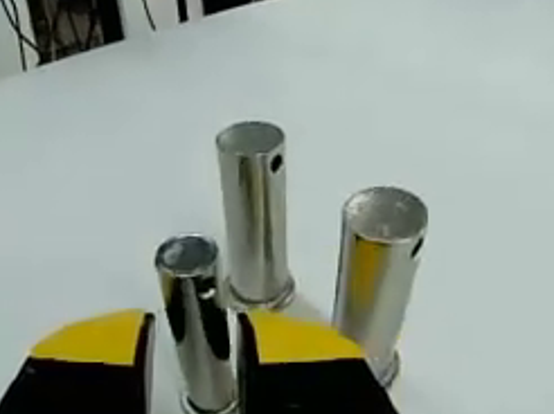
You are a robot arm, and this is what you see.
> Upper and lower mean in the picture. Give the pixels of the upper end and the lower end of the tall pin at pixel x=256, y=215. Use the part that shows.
x=248, y=122 and x=262, y=308
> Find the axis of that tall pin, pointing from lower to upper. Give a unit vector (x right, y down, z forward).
(-0.04, -0.80, -0.60)
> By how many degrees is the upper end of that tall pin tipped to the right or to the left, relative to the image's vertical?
4° left
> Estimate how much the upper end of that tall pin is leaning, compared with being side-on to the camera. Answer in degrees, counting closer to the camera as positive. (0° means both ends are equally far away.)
40
